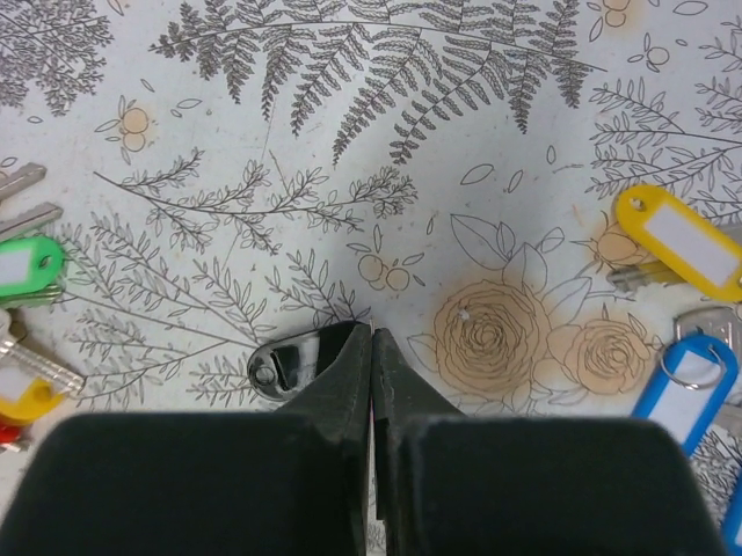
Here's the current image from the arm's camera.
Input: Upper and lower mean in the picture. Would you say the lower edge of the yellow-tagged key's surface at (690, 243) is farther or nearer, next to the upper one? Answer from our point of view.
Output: Nearer.
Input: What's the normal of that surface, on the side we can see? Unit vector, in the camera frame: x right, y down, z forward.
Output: (-0.02, -0.32, -0.95)
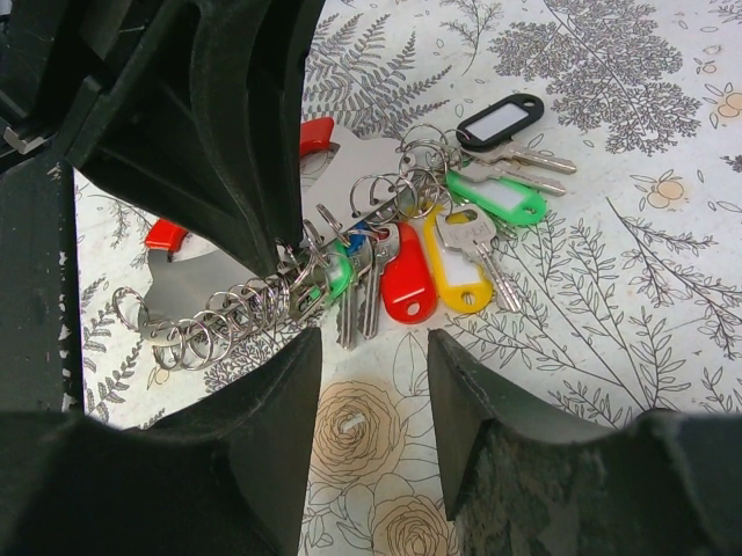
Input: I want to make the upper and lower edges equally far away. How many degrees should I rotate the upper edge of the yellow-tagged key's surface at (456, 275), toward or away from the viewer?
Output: Turn it 32° toward the viewer.
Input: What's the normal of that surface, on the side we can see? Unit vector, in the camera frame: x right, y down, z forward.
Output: (0.02, -0.51, -0.86)
